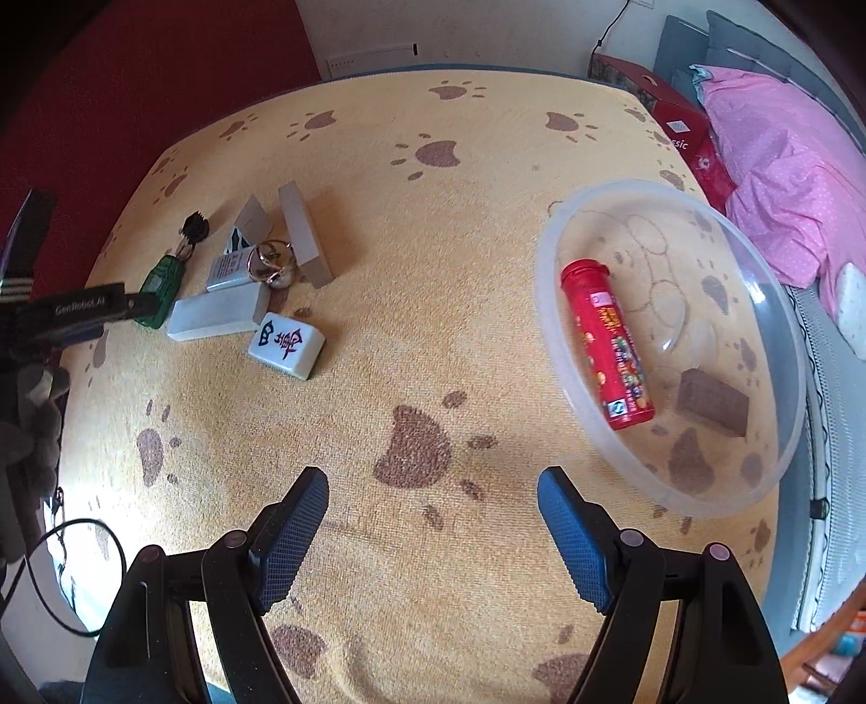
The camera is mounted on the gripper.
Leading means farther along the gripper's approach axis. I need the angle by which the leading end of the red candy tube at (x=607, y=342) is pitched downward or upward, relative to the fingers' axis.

up by 57°

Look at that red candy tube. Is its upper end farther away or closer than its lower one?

farther away

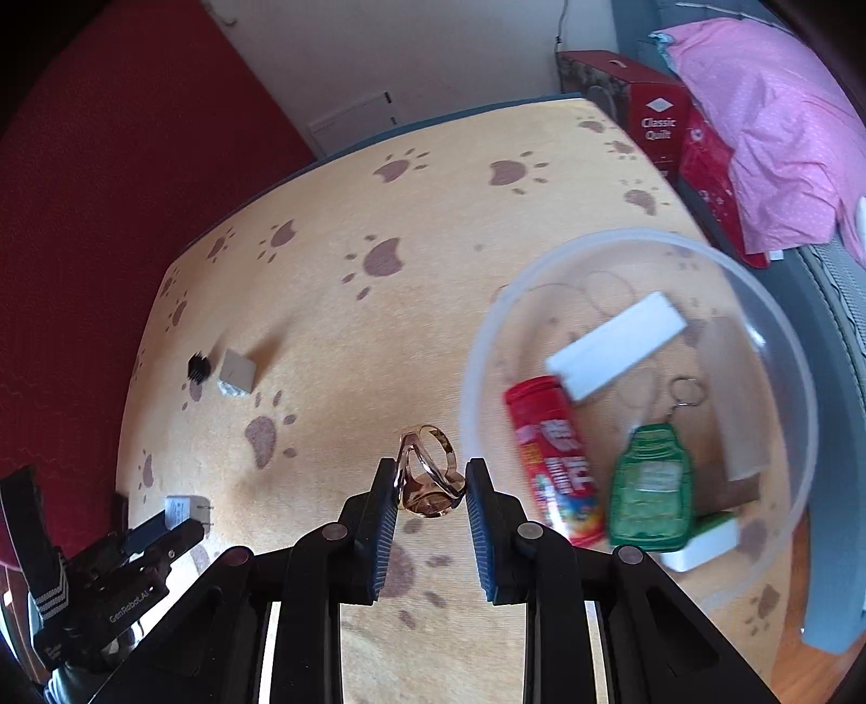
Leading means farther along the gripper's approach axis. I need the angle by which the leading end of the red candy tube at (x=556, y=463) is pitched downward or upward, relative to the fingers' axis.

up by 49°

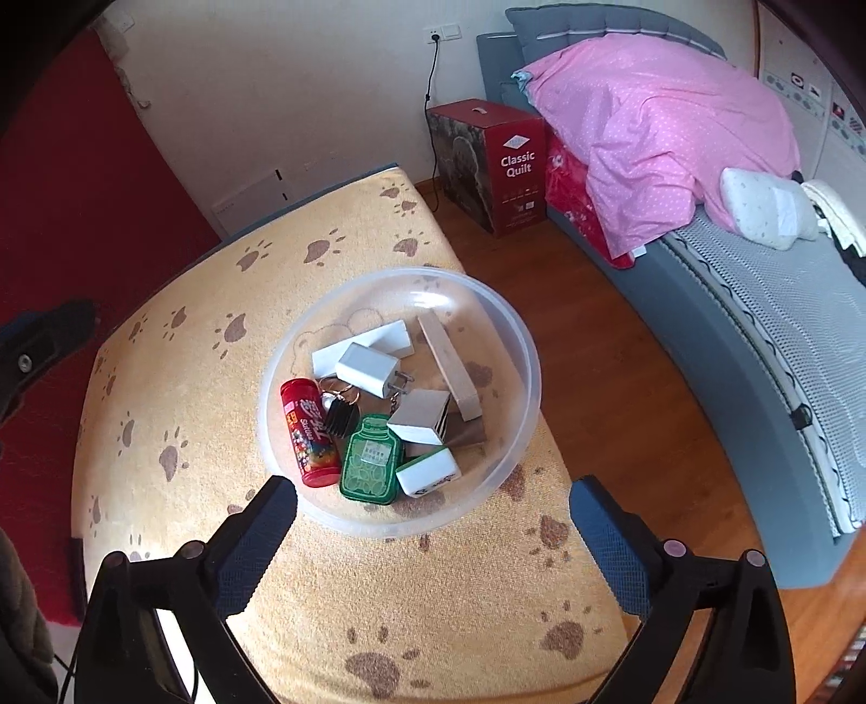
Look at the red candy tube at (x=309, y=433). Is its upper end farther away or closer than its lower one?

farther away

